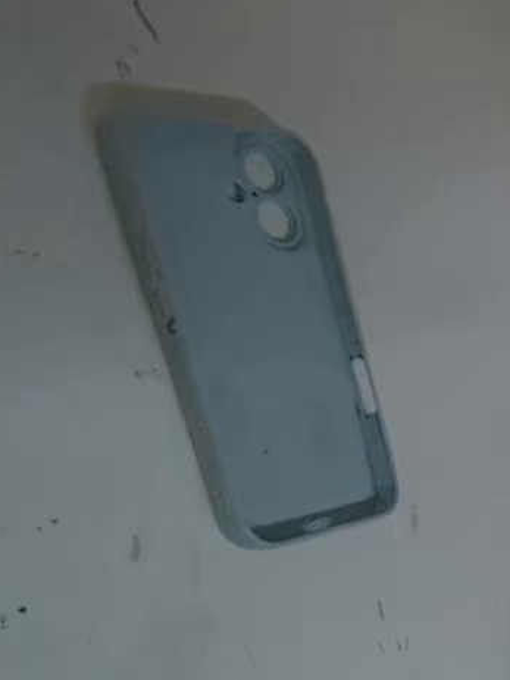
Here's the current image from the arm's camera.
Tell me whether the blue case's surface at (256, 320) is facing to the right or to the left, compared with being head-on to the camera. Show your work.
Normal (right, down, forward): x=0.67, y=-0.13, z=-0.73
Result: right
